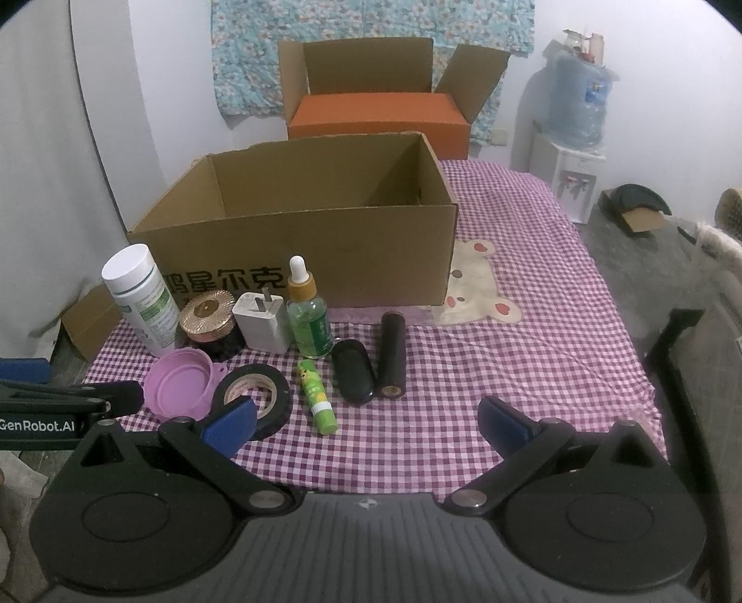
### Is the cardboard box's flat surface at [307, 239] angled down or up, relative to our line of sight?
down

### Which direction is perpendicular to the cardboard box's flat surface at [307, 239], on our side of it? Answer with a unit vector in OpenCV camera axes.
(0.00, 0.69, -0.72)

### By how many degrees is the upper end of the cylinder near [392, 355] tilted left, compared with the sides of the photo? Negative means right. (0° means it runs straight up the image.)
-1

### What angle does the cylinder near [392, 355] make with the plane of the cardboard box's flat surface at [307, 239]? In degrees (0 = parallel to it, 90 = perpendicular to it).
86 degrees

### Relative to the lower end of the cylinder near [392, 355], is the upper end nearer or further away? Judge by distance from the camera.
further away

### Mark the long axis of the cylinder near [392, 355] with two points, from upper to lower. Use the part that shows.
[393, 312] and [391, 398]

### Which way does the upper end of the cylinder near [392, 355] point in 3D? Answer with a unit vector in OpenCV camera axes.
(0.06, -0.70, 0.71)

